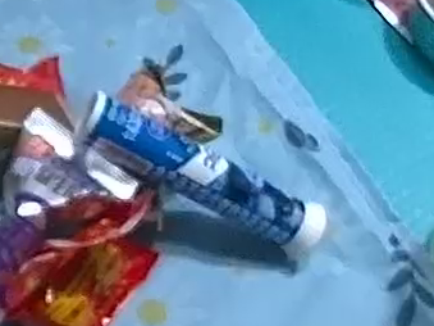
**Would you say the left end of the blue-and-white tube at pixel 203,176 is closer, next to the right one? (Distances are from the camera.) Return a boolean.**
True

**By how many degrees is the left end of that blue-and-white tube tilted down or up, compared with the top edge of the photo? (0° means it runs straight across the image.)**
Up by 29 deg

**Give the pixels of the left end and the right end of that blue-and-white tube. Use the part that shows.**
84,112 and 320,241

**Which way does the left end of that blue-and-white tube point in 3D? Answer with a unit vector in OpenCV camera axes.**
[-0.82, -0.44, -0.37]

